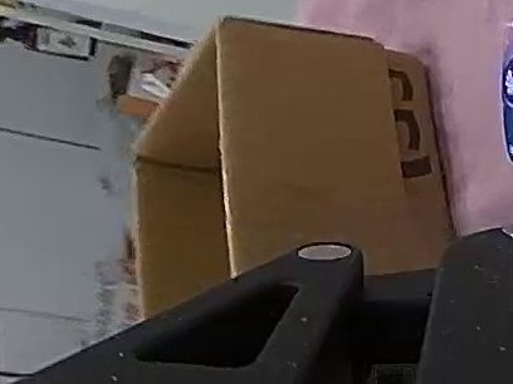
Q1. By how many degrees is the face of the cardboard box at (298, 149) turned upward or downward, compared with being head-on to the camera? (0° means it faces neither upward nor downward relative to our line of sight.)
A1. 24° upward.

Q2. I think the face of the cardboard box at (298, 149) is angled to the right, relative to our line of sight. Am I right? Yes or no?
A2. Yes.

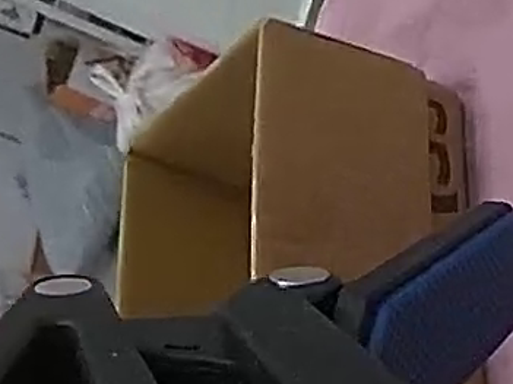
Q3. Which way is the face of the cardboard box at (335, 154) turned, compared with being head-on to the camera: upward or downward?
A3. Upward.

